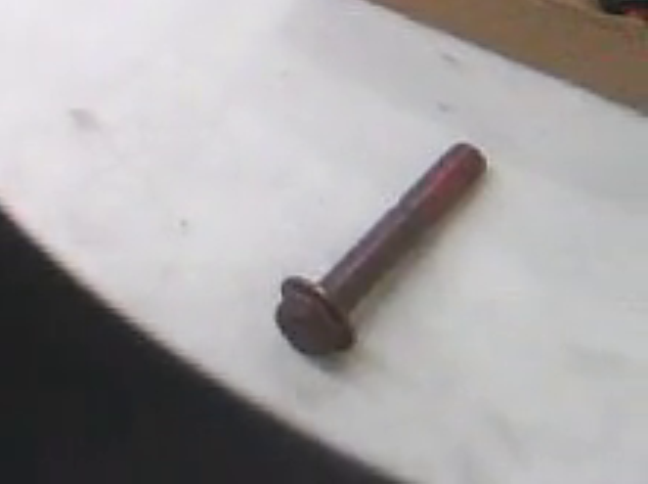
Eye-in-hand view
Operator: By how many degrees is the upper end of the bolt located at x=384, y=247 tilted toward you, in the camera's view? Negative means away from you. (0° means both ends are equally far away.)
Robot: -32
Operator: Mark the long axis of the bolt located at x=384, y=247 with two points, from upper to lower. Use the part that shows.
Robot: x=478, y=149 and x=292, y=345
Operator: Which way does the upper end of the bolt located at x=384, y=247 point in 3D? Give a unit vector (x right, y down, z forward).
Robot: (0.60, -0.62, 0.51)
